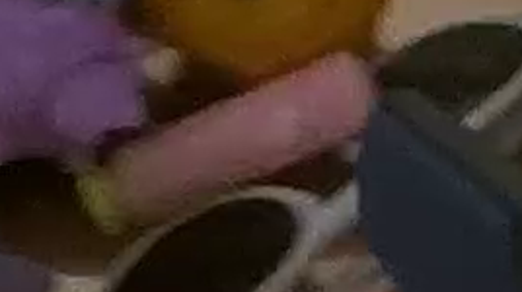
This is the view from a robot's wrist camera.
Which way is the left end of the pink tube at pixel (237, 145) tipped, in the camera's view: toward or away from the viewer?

Away

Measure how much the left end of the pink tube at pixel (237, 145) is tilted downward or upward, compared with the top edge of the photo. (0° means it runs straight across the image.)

23 deg down

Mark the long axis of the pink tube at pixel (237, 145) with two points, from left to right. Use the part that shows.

(94, 203) and (379, 85)

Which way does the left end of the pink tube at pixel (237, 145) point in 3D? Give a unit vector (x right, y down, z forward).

[-0.91, 0.38, 0.16]

